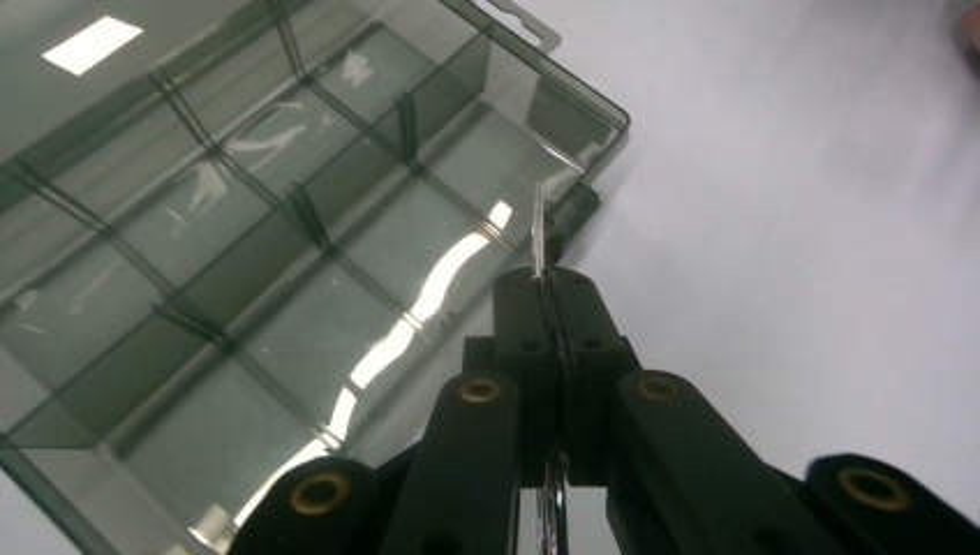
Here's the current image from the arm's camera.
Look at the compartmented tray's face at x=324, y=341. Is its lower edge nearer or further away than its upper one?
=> nearer
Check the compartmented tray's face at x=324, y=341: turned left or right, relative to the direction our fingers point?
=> right
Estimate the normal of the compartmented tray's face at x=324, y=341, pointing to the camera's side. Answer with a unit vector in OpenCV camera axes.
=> [0.12, -0.32, -0.94]
